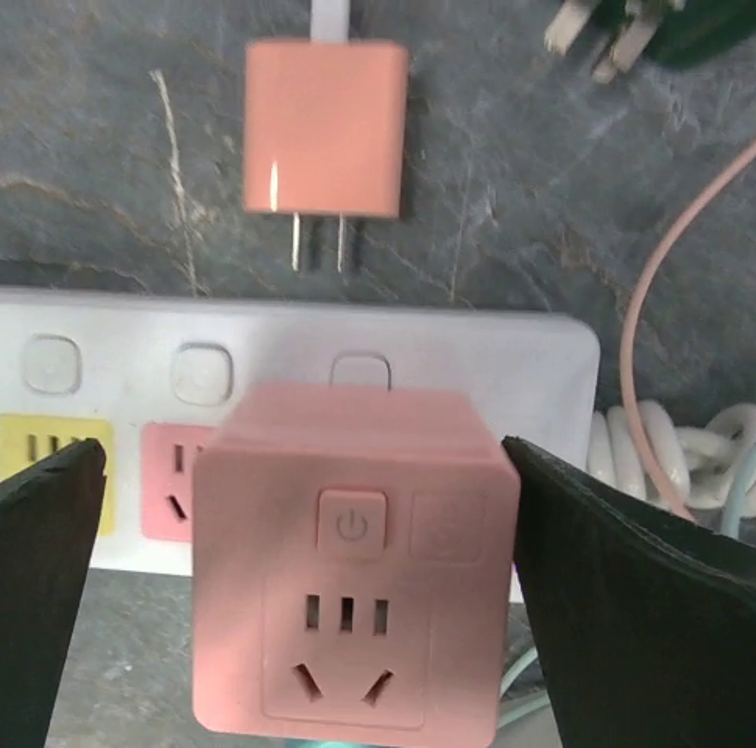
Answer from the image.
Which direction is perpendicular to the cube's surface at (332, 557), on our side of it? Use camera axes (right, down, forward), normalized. (0.04, 0.14, -0.99)
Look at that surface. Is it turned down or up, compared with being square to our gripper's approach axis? up
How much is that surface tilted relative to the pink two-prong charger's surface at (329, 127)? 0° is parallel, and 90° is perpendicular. 2°
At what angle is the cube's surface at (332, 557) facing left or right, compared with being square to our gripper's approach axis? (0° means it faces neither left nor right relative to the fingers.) left by 5°
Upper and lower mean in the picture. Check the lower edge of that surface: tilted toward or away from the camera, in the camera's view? away
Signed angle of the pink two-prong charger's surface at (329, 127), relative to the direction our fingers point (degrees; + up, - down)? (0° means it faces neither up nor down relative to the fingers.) 40
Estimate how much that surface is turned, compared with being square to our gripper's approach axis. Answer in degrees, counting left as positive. 5
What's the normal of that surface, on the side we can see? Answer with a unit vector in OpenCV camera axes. (0.03, 0.18, -0.98)
